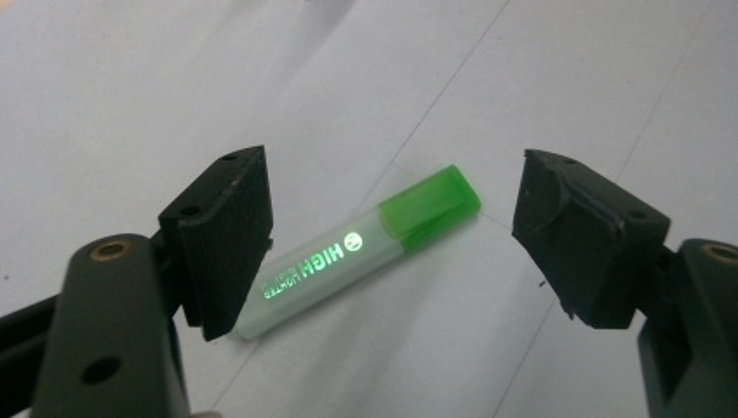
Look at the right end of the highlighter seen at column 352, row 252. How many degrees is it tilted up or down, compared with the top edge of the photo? Up by 30 deg.
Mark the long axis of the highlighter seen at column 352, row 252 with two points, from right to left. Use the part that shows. column 470, row 184 and column 227, row 324
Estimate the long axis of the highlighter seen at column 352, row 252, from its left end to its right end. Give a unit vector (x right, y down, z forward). [0.87, -0.49, 0.09]
